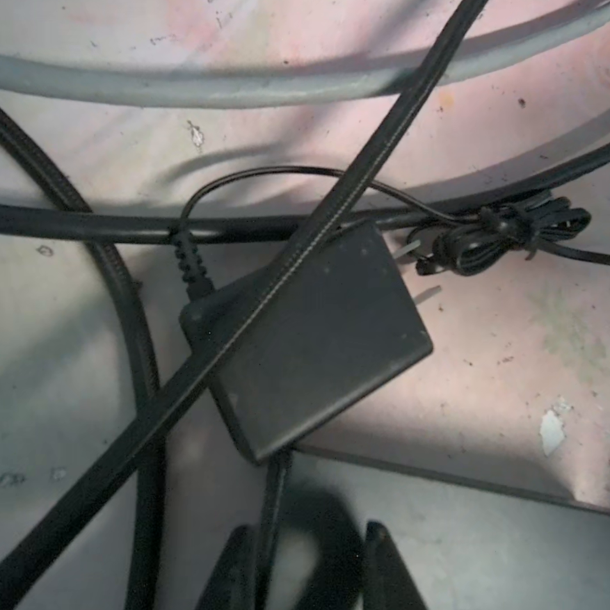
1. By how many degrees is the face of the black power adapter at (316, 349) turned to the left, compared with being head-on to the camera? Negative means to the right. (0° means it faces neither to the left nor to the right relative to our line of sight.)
-18
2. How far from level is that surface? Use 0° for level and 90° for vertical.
3 degrees
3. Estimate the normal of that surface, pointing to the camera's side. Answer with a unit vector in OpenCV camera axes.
(0.28, -0.15, -0.95)
